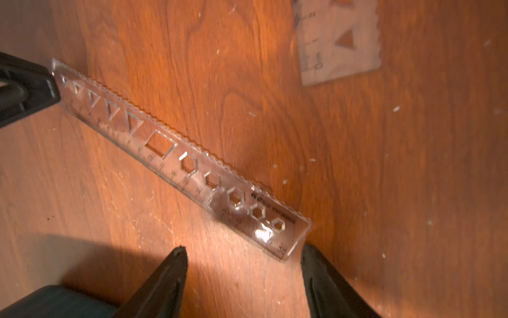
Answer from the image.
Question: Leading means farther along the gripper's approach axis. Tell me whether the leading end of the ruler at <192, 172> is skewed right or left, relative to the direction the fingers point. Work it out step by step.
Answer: Ends: left <43, 69>; right <301, 247>
Axis, right to left (right, down, forward): (-0.86, -0.49, 0.15)
Fingers: (-0.03, -0.46, 0.89)
Result: Left

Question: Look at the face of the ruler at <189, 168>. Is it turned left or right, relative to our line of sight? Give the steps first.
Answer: Normal (right, down, forward): (-0.27, 0.19, -0.94)
Result: Left

